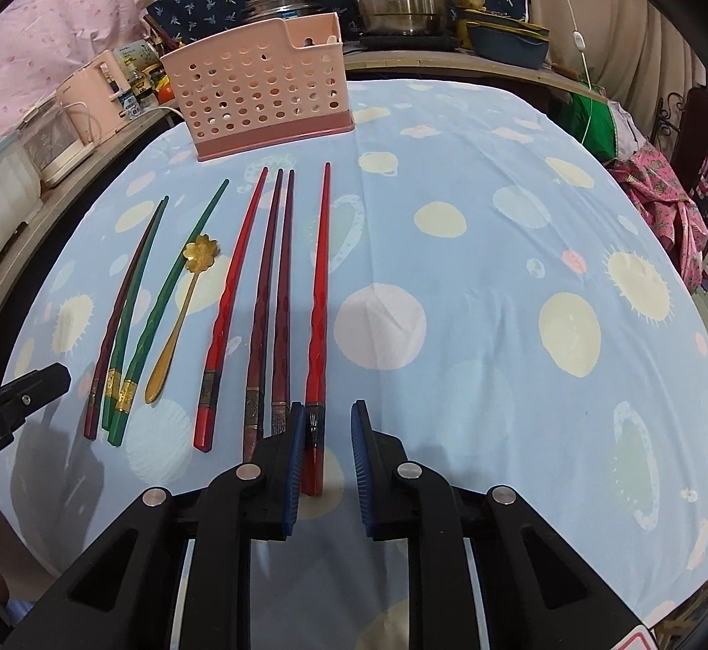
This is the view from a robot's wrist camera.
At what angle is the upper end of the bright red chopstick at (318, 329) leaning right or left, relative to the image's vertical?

right by 3 degrees

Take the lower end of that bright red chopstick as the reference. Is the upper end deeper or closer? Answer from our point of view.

deeper

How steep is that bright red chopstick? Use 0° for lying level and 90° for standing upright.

0 degrees

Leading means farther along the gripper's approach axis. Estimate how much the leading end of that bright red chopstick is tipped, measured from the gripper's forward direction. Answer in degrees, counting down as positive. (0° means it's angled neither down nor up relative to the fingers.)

-45

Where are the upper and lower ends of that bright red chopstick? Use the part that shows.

(327, 162) and (312, 496)

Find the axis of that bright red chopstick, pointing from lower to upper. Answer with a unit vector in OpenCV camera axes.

x=-0.02, y=-0.84, z=0.54

